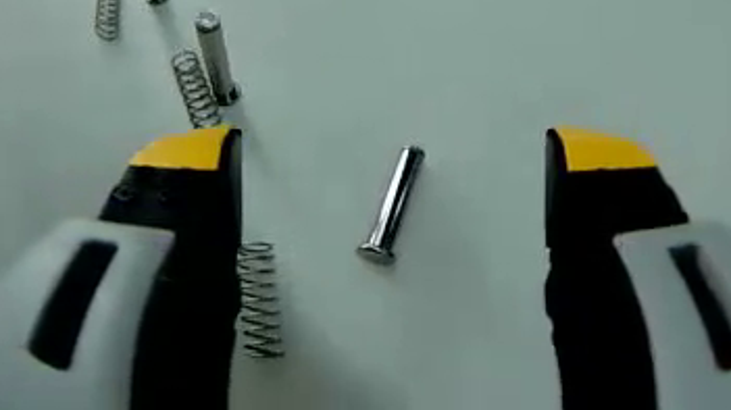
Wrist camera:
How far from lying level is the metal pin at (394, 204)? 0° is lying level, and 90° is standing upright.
3 degrees
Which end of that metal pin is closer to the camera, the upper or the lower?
lower
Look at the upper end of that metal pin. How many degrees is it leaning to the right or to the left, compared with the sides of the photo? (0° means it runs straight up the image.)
right by 19 degrees
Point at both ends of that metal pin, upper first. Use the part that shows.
(414, 145) and (373, 261)
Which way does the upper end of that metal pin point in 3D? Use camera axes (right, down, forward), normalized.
x=0.32, y=-0.86, z=0.39
